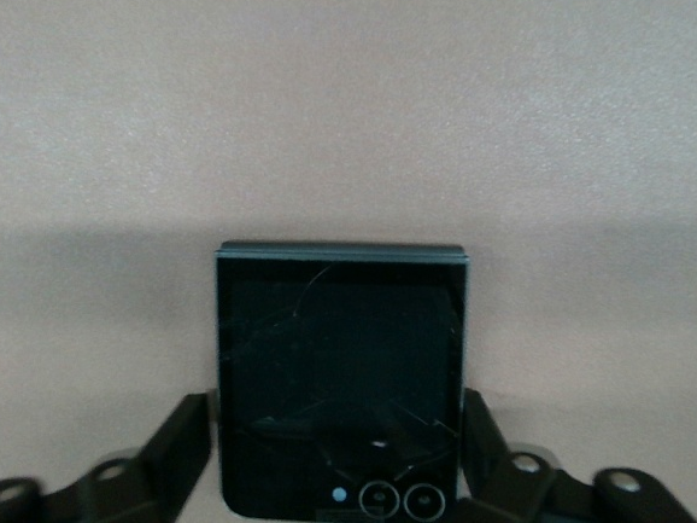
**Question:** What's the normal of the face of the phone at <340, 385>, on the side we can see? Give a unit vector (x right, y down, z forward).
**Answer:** (-0.07, 0.13, -0.99)

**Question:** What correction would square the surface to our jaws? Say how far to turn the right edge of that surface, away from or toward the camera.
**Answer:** Turn it 3° away from the camera.

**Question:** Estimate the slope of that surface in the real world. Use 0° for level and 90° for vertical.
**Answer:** 1°.

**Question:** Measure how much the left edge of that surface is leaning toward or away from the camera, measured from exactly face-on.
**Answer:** 5° away.

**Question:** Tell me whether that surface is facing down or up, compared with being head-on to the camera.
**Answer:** Down.

